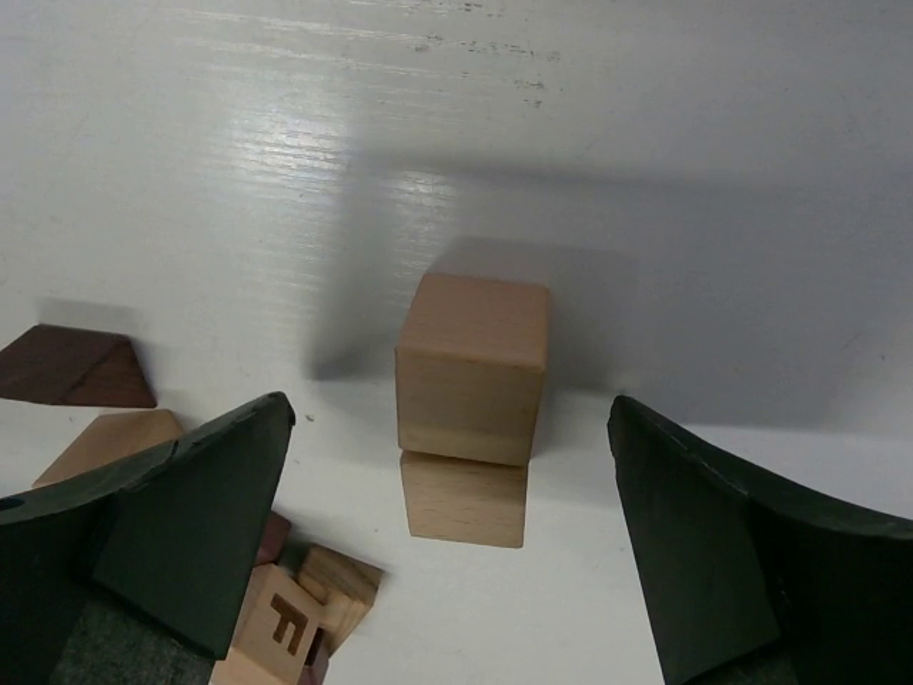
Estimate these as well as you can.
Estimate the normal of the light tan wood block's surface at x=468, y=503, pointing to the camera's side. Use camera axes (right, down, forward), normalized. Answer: [-0.11, 0.56, -0.82]
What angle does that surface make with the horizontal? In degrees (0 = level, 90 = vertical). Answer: 4 degrees
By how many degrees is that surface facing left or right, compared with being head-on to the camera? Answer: Left by 8 degrees
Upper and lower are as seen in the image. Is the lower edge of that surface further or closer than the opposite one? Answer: Further
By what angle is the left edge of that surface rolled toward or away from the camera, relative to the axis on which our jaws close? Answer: Away from the camera by 5 degrees
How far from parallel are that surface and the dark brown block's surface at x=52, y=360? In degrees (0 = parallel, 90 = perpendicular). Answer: 83 degrees
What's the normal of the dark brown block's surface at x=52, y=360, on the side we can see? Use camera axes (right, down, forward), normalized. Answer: [0.01, -0.75, -0.66]
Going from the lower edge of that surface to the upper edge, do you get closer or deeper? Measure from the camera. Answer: Deeper
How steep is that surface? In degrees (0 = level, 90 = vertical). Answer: 86 degrees
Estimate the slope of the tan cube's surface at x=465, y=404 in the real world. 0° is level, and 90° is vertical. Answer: 3 degrees
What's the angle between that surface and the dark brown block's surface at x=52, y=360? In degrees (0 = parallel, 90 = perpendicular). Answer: 83 degrees
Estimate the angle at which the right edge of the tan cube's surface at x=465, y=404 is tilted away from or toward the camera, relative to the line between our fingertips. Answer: Toward the camera by 7 degrees
